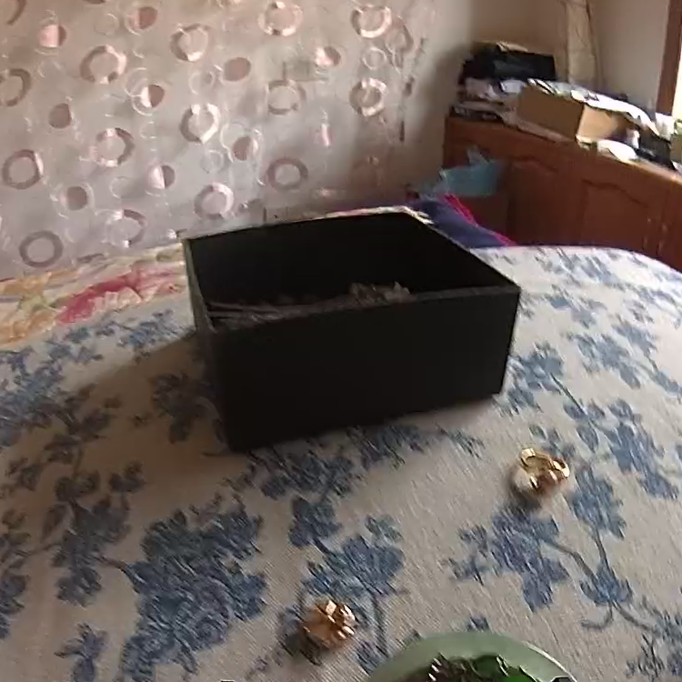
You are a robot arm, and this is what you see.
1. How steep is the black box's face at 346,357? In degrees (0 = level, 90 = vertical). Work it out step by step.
Normal (right, down, forward): [0.32, 0.45, -0.84]
Up: [-0.01, -0.88, -0.47]
Result: 89 degrees
